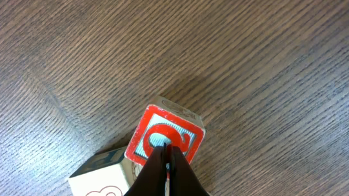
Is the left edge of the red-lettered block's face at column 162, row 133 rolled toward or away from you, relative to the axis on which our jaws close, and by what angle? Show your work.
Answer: Normal (right, down, forward): [0.02, 0.14, -0.99]
Line between the fingertips: [1.00, 0.01, 0.03]
Result: 0 deg
